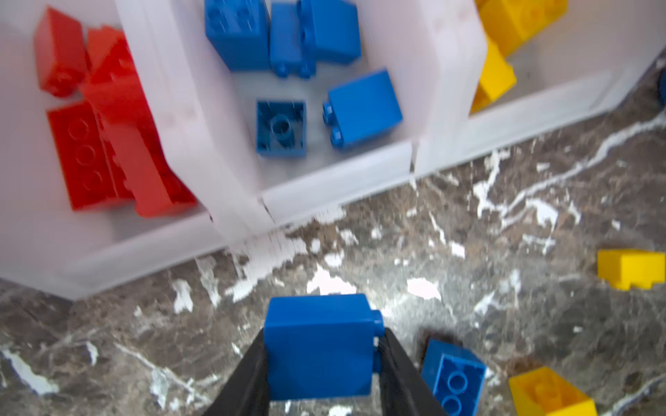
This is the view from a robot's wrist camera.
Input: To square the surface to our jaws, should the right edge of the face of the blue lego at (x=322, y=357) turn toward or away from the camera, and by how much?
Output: turn it 2 deg toward the camera
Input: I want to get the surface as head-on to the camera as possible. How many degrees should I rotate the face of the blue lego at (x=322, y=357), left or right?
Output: turn it 3 deg left
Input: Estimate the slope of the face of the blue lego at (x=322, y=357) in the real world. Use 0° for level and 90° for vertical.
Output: 13 deg
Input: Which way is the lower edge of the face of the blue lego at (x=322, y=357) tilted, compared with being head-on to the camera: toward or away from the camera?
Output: away
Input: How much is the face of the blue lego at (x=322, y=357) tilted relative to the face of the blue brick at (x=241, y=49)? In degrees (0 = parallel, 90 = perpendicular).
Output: 76 deg
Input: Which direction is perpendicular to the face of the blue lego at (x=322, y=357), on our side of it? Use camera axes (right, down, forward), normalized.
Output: x=0.07, y=0.25, z=-0.97
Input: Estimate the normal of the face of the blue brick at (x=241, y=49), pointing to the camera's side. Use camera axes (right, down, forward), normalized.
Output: x=0.05, y=1.00, z=0.02
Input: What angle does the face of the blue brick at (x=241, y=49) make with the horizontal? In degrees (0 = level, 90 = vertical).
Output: 89 deg
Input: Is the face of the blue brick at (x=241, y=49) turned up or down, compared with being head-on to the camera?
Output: down
